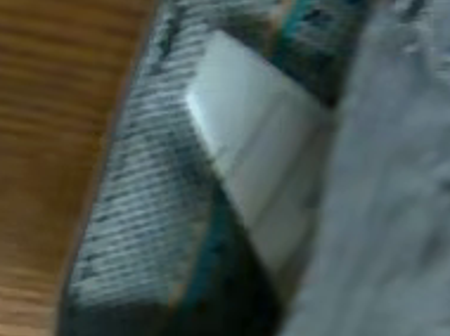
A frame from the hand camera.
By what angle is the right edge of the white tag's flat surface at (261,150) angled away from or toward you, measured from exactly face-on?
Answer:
Away from me by 20 degrees.
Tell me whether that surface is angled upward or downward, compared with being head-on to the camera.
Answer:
Downward.
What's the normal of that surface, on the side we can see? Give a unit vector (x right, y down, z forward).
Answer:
[0.30, 0.17, -0.94]
